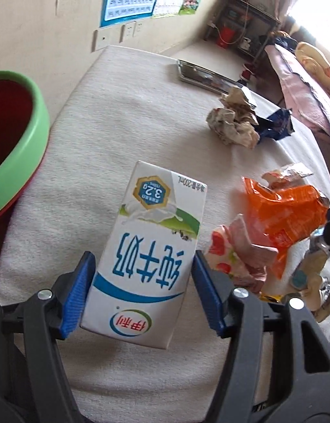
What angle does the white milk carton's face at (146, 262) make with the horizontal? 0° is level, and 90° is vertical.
4 degrees
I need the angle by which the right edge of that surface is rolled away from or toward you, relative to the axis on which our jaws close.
Away by 8 degrees
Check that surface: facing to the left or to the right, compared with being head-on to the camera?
Right
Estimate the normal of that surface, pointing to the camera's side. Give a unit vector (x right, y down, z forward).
x=0.24, y=-0.37, z=-0.90
